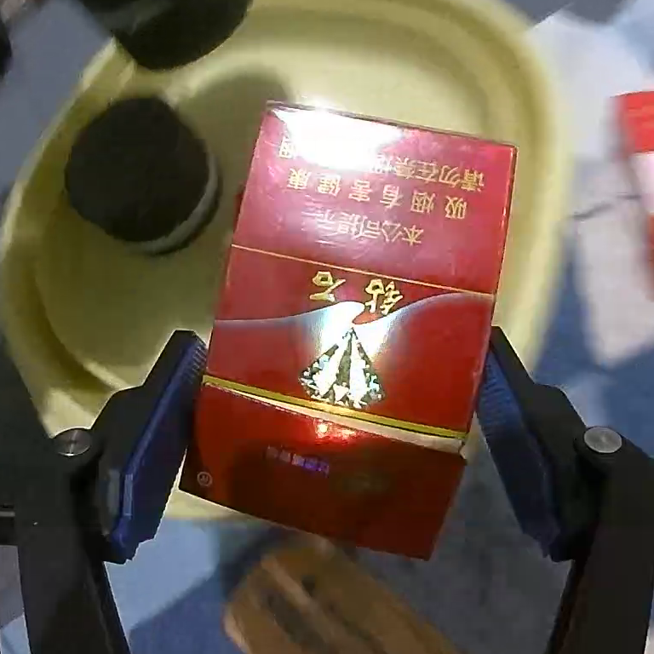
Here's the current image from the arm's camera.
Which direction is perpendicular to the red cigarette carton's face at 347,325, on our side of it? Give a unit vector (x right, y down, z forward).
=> [-0.12, 0.05, -0.99]
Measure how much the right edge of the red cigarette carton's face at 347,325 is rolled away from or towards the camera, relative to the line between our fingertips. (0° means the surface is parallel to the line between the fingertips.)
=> 6° towards the camera
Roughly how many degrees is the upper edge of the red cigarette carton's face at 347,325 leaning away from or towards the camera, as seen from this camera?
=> 3° towards the camera
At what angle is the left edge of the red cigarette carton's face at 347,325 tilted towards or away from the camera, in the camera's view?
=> 5° away from the camera
